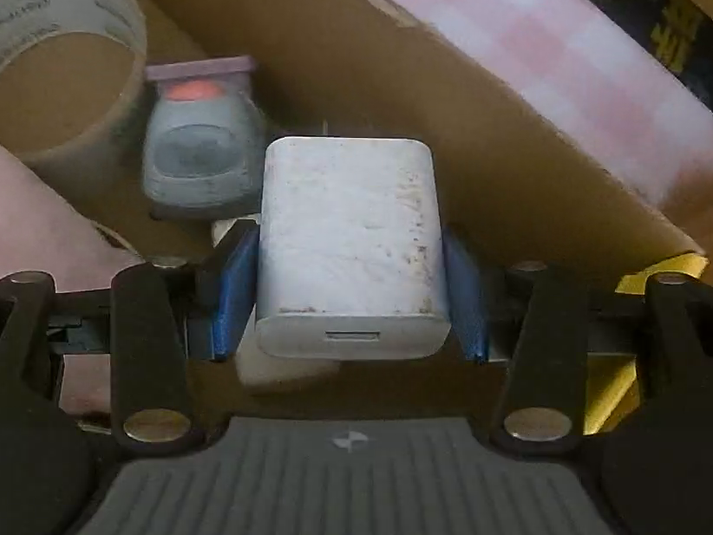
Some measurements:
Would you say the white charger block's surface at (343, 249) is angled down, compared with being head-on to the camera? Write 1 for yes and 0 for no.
0

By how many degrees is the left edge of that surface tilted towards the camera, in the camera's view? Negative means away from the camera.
0

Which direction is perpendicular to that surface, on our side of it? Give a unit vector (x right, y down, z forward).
[0.01, -0.51, -0.86]

